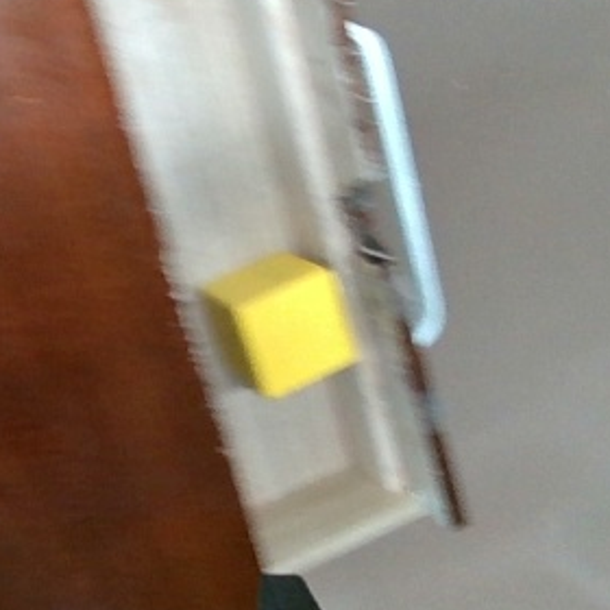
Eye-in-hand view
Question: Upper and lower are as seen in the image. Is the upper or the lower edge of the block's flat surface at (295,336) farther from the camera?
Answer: the lower edge

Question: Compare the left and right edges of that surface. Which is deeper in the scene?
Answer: the right edge

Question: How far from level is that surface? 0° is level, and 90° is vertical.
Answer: 2°

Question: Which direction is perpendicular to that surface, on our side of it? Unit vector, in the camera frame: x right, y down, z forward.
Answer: (0.48, 0.22, -0.85)

